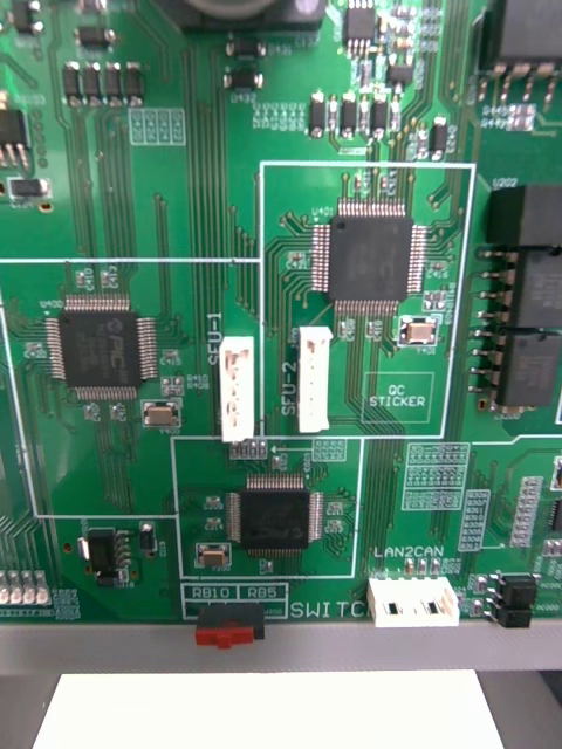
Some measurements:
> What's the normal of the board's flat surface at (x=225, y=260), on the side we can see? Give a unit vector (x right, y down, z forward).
[0.03, 0.29, -0.96]
